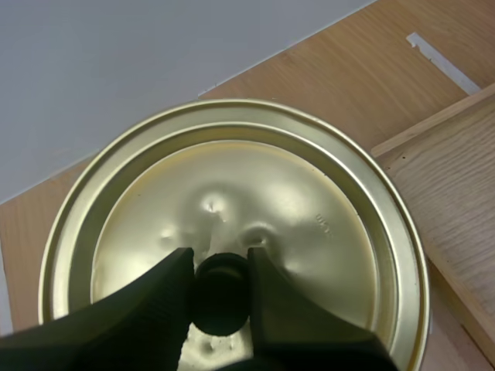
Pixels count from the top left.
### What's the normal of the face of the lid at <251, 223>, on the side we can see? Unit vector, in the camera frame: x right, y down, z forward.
[-0.09, -0.13, -0.99]

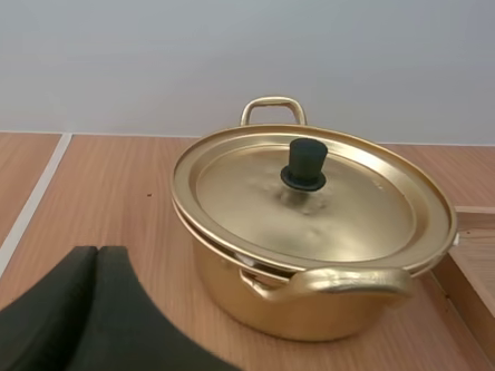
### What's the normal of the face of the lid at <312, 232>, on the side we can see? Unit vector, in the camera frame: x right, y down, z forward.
[0.12, -0.84, -0.53]

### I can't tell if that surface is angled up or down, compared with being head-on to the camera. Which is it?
up

